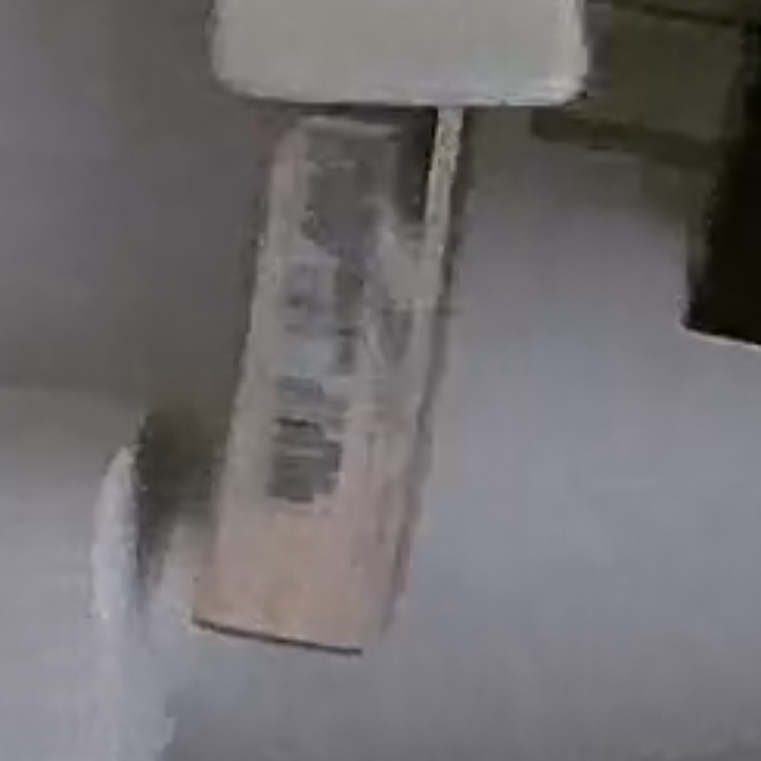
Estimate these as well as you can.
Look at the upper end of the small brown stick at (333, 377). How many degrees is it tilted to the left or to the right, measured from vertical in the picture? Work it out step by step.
Ends: upper (371, 103); lower (291, 646)
Result: 8° to the right

